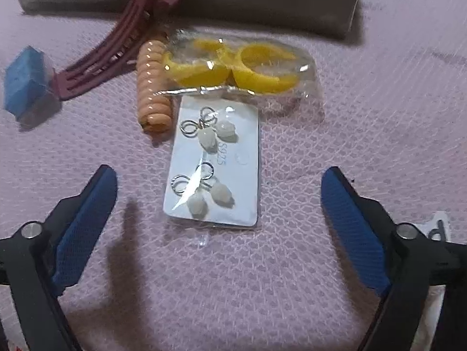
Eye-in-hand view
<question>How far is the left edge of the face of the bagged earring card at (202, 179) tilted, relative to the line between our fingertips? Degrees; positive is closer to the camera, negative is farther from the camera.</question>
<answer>7</answer>
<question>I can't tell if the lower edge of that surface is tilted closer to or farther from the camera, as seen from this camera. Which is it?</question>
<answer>Closer</answer>
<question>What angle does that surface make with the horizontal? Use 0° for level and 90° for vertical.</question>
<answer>13 degrees</answer>
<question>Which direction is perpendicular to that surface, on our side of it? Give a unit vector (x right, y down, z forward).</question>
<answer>x=0.17, y=-0.35, z=-0.92</answer>
